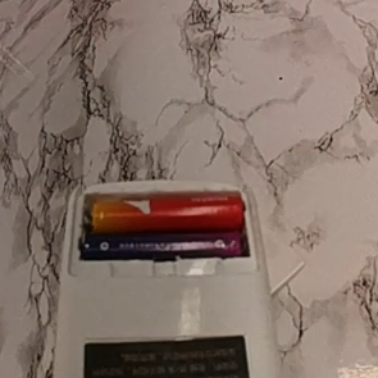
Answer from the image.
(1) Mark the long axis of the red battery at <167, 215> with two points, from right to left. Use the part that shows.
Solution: <244, 208> and <91, 222>
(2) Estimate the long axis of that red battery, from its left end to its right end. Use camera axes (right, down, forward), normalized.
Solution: x=0.99, y=-0.08, z=0.12
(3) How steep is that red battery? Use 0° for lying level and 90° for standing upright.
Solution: 27°
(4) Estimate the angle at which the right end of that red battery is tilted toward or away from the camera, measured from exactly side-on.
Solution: Away from the camera by 4°
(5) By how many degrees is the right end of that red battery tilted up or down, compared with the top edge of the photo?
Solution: Up by 5°
